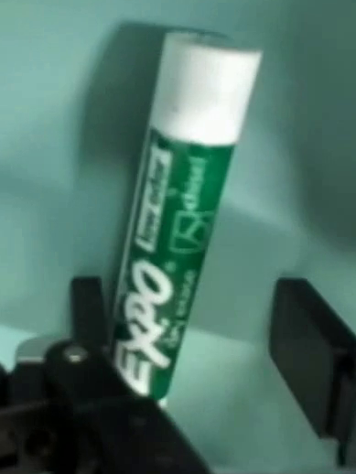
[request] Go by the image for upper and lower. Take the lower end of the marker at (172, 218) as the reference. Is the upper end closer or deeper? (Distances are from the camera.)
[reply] closer
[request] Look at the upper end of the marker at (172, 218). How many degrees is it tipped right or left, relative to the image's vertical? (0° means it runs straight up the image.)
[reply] right by 12 degrees
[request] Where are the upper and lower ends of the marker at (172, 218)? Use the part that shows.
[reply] (212, 35) and (133, 394)
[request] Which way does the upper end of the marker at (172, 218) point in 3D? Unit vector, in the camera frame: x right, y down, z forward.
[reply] (0.20, -0.89, -0.41)
